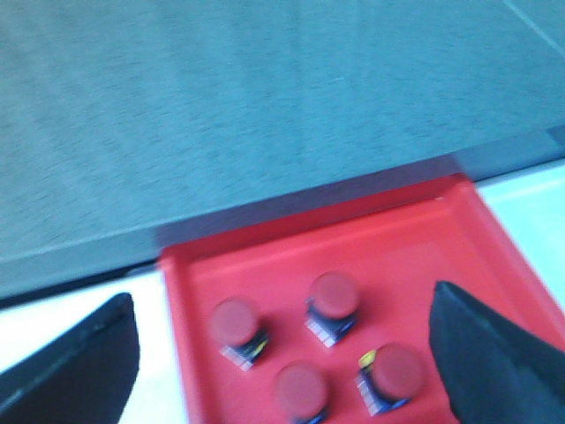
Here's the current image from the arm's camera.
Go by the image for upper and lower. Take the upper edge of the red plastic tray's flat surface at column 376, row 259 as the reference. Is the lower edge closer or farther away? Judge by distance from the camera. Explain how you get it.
Normal (right, down, forward): (-0.03, -0.53, -0.85)
Result: Closer
